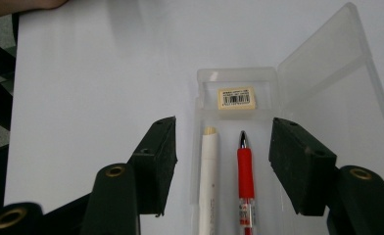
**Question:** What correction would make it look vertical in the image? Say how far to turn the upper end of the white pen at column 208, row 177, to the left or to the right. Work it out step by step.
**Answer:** Ends: upper column 209, row 126; lower column 207, row 234
Result: Turn it 1° to the left

